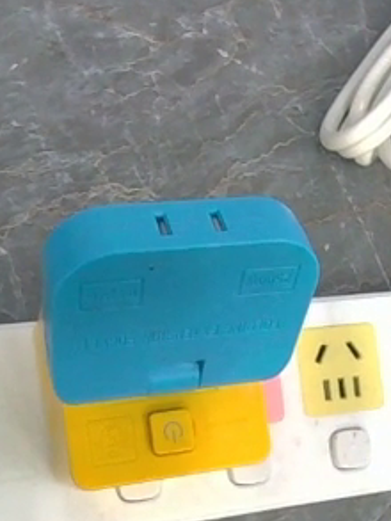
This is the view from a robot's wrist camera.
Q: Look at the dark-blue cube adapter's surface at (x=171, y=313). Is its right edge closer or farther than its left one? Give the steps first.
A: Normal (right, down, forward): x=0.24, y=0.66, z=-0.71
Result: farther
